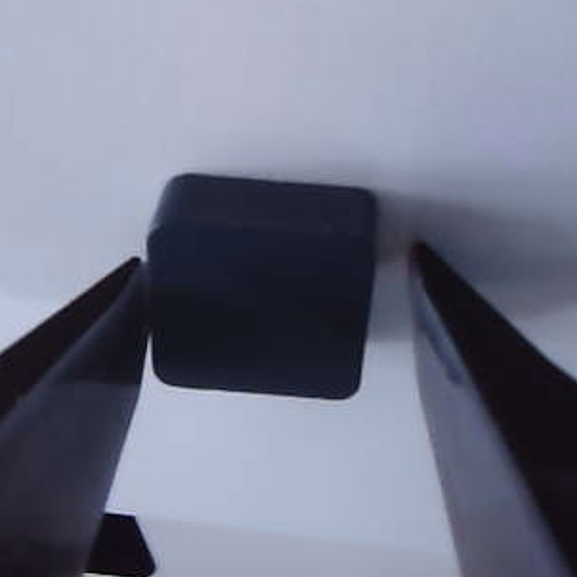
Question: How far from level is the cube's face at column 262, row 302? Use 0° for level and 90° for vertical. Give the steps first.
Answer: Normal (right, down, forward): [-0.11, 0.58, -0.81]
Up: [-0.05, 0.64, -0.76]
Result: 6°

